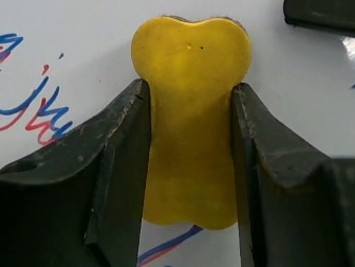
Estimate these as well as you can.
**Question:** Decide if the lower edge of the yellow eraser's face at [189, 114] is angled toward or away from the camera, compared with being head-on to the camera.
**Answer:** away

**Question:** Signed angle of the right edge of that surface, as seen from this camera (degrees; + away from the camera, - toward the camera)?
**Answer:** -5

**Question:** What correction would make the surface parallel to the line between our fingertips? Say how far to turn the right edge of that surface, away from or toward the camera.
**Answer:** turn it away from the camera by 2 deg

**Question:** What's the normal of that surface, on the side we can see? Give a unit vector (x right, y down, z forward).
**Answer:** x=-0.11, y=0.25, z=-0.96

